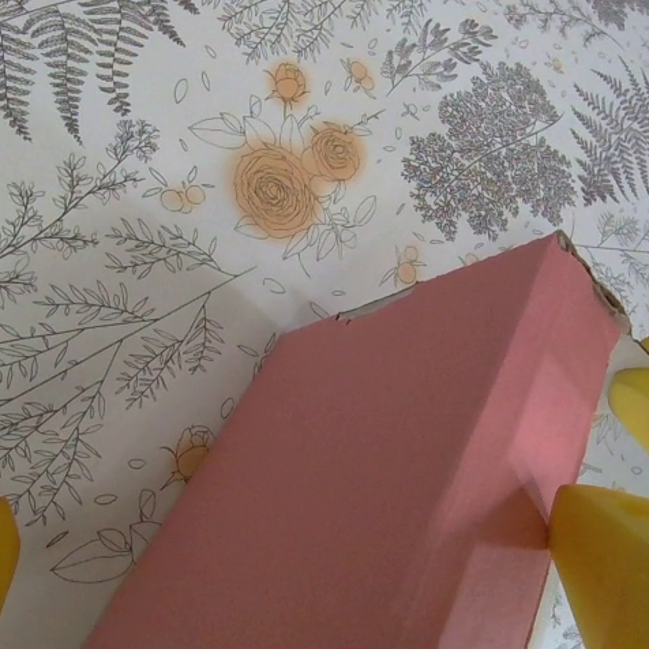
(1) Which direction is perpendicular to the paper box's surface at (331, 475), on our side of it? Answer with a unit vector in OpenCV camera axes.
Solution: x=-0.71, y=-0.63, z=-0.32
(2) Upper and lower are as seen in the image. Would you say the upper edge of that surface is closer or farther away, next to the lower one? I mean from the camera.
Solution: farther away
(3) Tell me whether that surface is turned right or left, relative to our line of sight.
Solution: left
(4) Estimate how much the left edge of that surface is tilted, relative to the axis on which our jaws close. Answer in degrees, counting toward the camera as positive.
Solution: -46
